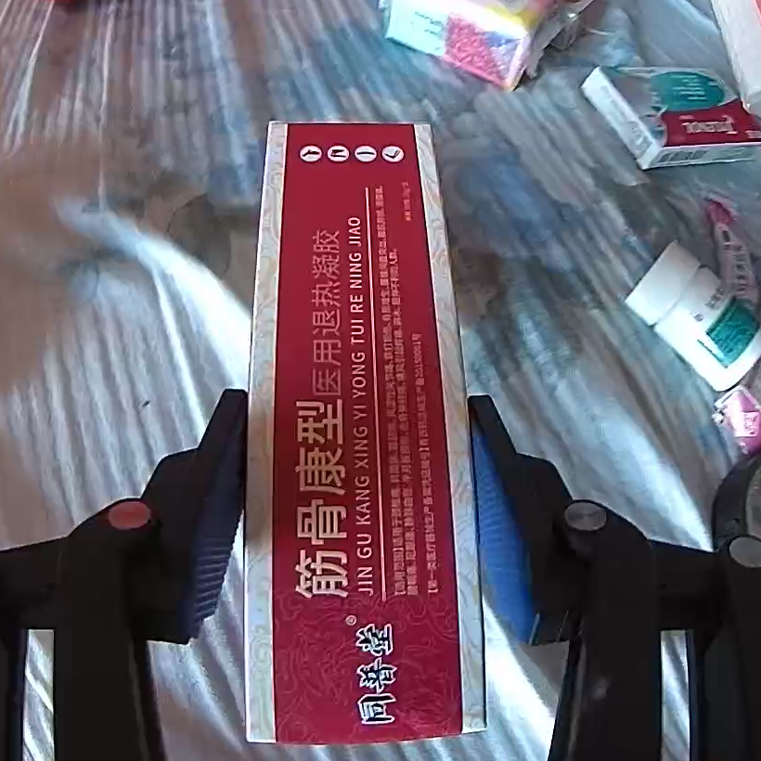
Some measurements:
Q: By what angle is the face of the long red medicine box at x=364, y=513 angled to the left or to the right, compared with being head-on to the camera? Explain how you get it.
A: Normal (right, down, forward): [0.06, -0.36, -0.93]
Result: 2 degrees to the right
